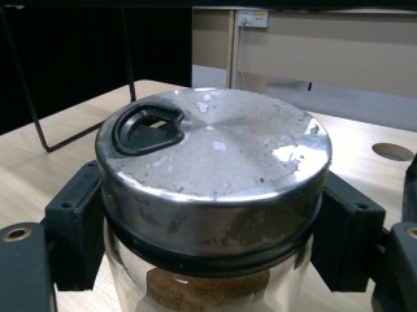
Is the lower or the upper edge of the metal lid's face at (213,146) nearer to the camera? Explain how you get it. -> Normal (right, down, forward): (0.05, -0.80, -0.60)
Result: The lower edge
